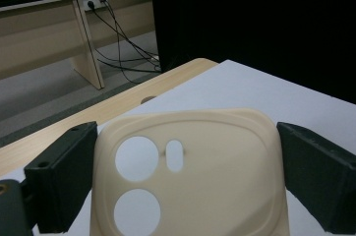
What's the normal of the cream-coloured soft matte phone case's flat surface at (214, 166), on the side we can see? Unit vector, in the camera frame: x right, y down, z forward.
x=0.01, y=-0.08, z=-1.00
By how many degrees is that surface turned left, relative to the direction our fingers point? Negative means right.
2
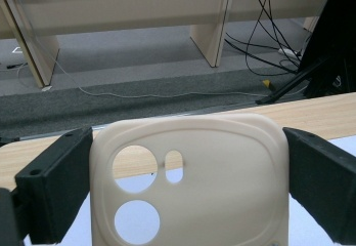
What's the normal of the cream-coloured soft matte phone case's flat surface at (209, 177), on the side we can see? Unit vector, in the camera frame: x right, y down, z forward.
x=0.06, y=0.03, z=-1.00
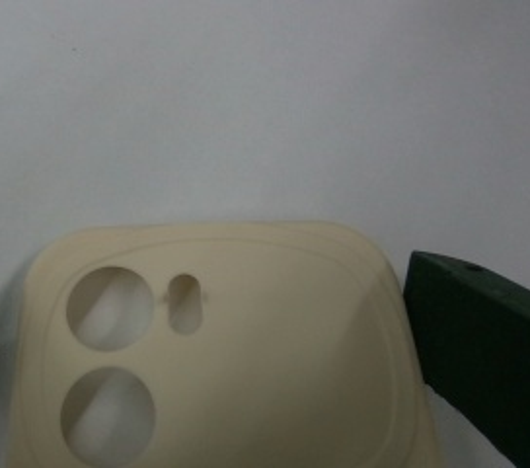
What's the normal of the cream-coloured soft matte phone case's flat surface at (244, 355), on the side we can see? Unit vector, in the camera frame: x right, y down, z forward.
x=0.23, y=-0.38, z=-0.90
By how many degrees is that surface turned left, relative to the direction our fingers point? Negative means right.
0
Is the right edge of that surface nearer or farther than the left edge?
Farther.
